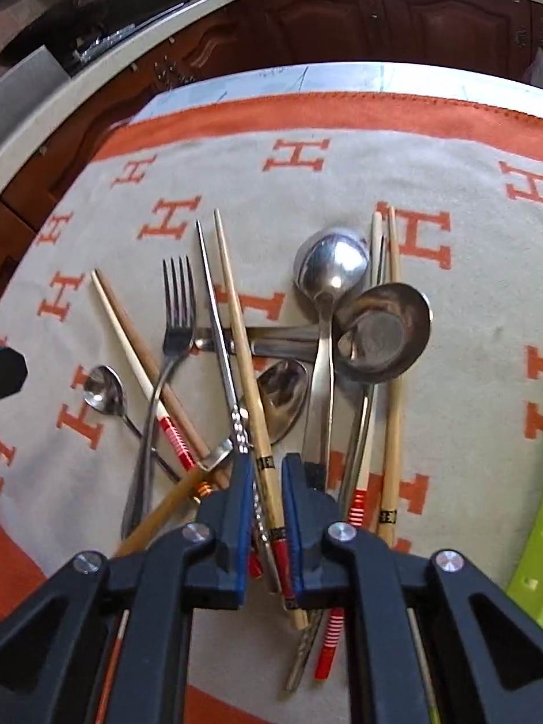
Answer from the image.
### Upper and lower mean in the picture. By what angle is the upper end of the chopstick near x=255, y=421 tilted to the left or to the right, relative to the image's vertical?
11° to the left

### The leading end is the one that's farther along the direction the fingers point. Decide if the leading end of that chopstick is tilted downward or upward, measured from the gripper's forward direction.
upward

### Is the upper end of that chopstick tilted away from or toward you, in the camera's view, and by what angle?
30° away from me

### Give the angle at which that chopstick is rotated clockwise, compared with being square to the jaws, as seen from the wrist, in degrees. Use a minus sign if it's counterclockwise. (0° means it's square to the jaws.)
-14

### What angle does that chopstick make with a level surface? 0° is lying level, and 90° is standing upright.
3°

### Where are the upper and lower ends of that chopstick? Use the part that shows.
x=218, y=209 and x=297, y=629

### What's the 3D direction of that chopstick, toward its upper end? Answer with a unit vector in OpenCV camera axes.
[-0.19, -0.86, 0.48]

